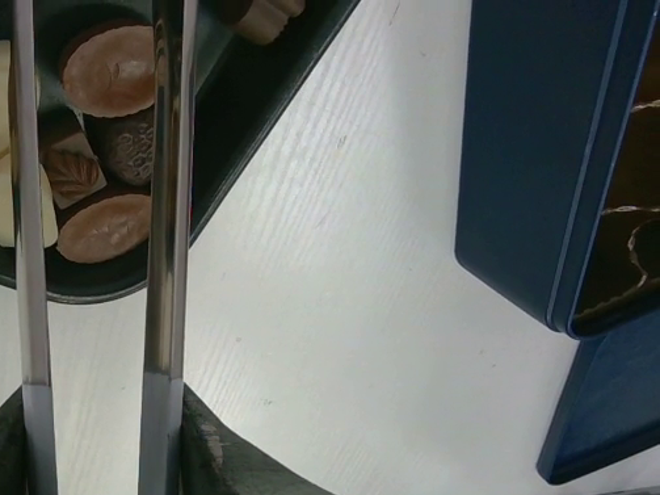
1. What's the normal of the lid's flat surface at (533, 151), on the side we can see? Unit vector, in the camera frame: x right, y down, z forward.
x=-0.85, y=0.39, z=-0.35
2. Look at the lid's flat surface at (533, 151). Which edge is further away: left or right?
left
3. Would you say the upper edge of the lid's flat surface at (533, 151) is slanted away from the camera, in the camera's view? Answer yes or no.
no
